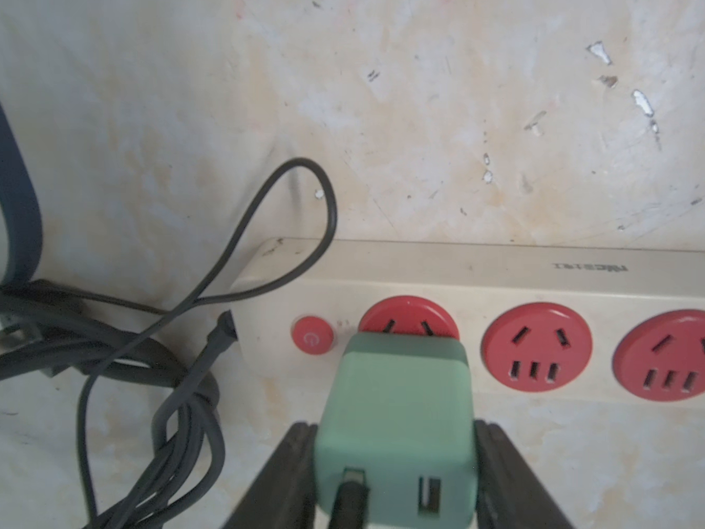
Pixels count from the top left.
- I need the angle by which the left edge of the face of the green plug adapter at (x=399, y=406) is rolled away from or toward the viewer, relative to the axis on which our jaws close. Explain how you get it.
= Normal (right, down, forward): [-0.07, -0.84, -0.54]
Line between the fingertips: [1.00, 0.00, -0.09]
Result: Away from the viewer by 1°.
